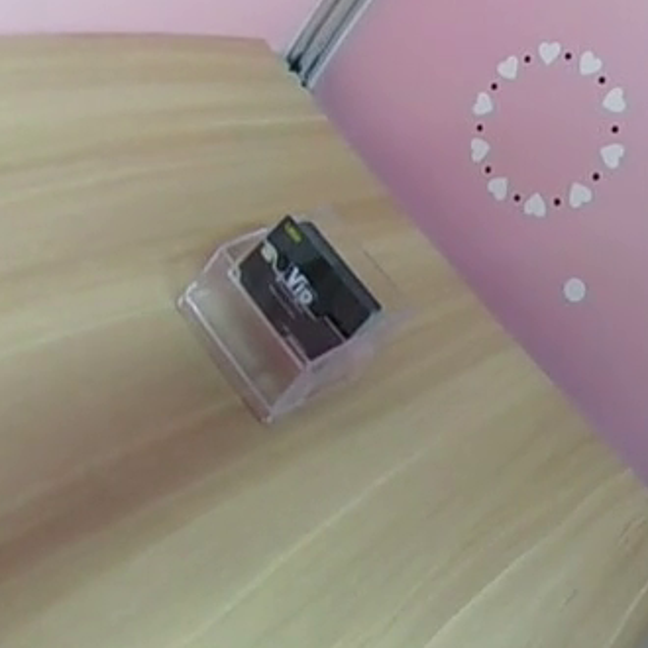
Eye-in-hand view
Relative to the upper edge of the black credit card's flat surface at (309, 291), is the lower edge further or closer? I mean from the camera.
closer
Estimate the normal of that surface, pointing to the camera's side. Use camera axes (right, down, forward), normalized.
[-0.20, -0.23, -0.95]
